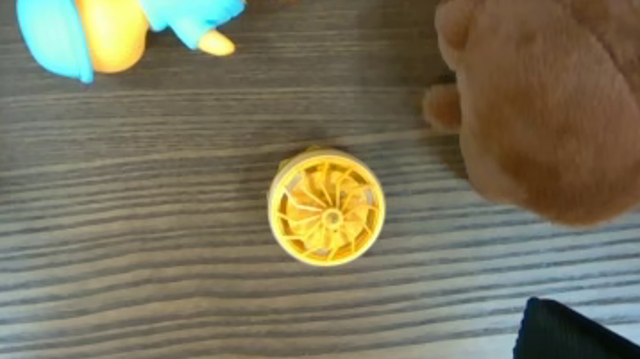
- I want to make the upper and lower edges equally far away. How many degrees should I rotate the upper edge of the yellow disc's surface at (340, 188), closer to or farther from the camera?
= turn it farther from the camera by 9 degrees
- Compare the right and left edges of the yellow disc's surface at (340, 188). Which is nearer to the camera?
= the left edge
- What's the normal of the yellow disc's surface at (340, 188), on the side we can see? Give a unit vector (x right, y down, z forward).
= (0.14, 0.15, -0.98)
